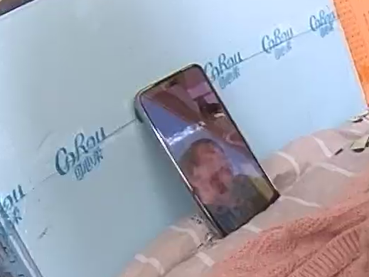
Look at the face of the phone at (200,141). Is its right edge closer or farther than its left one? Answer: Farther.
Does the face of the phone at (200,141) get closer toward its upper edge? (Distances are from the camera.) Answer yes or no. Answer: No.
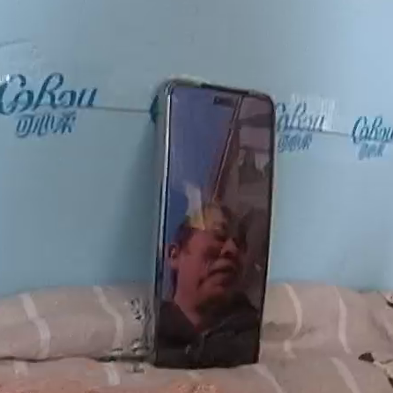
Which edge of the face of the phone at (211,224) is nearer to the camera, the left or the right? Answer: The left edge.
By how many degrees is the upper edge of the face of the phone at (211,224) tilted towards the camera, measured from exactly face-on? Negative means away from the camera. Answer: 4
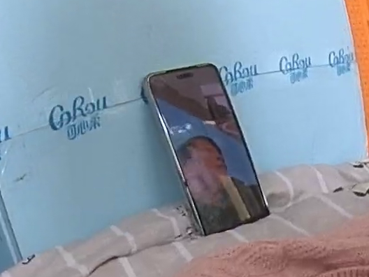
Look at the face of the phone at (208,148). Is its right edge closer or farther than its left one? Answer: Farther.
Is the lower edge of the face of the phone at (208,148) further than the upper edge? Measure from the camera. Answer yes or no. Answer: No.
